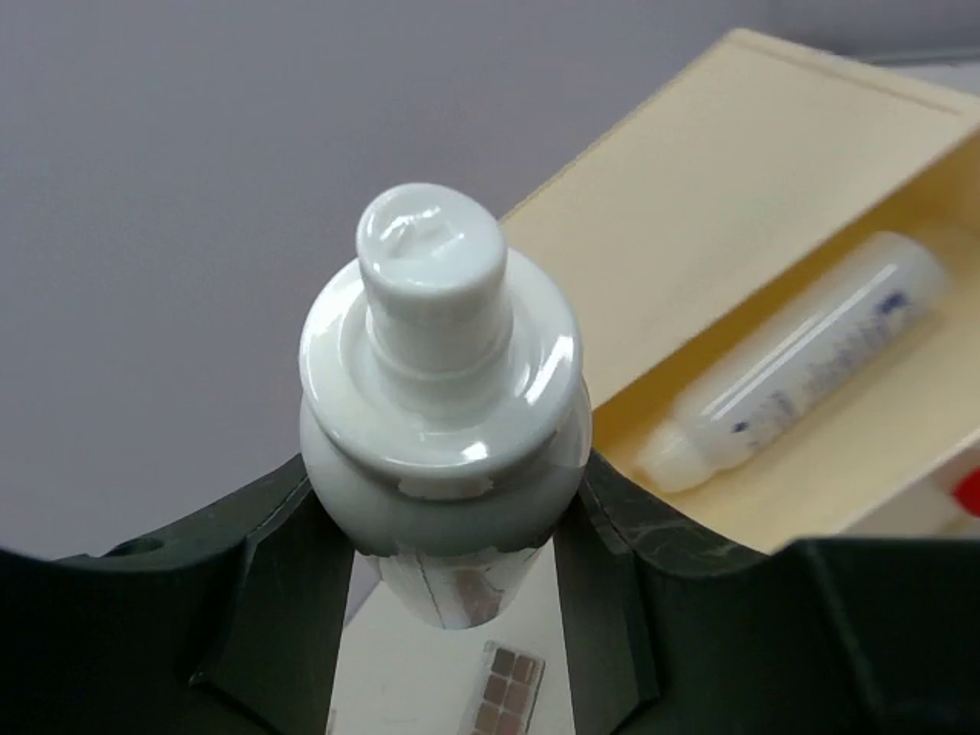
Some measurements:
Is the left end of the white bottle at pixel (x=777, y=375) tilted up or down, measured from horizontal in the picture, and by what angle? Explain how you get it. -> Ends: left (x=650, y=479); right (x=928, y=251)
Result: 39° down.
